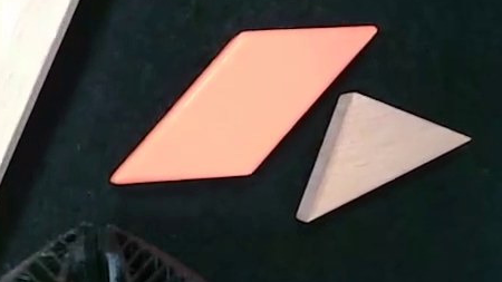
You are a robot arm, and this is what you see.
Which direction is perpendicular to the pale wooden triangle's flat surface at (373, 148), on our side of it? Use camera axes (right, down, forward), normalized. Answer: [0.25, 0.03, -0.97]
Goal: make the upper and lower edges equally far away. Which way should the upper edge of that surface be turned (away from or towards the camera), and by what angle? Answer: turn it 3 deg away from the camera
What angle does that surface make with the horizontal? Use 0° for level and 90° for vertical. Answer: 3 deg
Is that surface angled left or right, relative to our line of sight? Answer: right
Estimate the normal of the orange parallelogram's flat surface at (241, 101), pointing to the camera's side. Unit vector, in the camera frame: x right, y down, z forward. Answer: [0.29, 0.05, -0.96]
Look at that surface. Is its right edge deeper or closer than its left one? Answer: deeper
